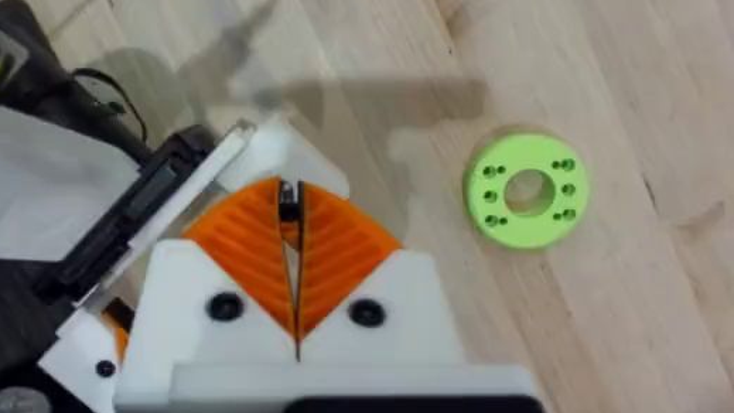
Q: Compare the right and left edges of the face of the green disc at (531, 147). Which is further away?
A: right
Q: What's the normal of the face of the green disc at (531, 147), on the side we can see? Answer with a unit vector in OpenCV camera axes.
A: (0.08, 0.20, -0.98)
